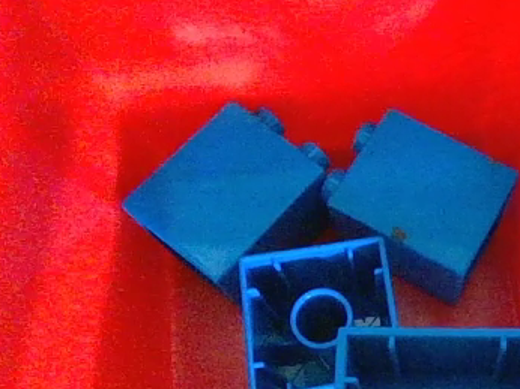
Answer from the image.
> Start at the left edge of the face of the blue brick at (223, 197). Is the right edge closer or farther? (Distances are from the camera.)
Closer.
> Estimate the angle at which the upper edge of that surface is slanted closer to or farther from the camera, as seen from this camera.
24 degrees farther.
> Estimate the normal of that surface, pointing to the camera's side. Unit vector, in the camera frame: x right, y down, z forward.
[-0.20, -0.40, -0.89]
